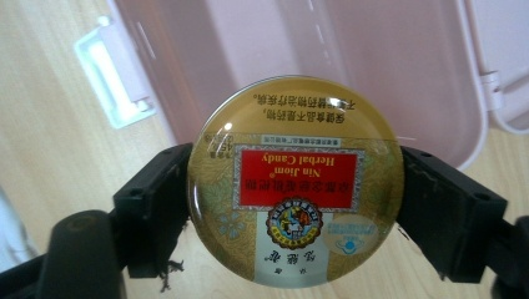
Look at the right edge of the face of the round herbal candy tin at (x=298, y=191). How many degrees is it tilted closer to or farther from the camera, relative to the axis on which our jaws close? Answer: Farther by 2 deg
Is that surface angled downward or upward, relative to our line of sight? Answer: Down
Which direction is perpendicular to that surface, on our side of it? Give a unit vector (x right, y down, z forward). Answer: (0.04, 0.15, -0.99)
